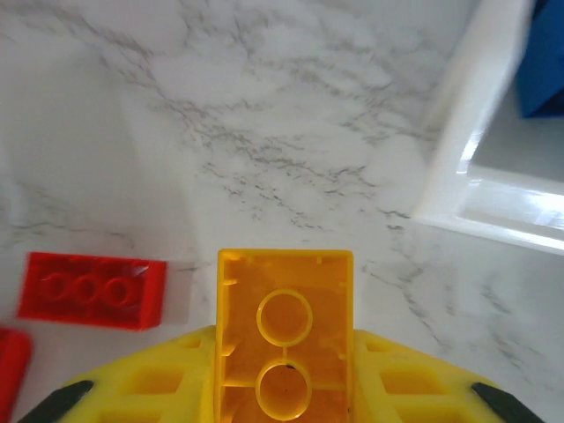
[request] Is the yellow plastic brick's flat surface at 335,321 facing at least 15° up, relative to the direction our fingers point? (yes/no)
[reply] Yes.
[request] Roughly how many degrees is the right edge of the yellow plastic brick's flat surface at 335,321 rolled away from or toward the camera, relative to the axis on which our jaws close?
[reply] 7° toward.
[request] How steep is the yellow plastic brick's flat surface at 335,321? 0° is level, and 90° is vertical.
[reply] 1°.
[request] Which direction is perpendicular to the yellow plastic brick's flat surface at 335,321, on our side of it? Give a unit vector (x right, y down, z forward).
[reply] [-0.13, -0.17, -0.98]
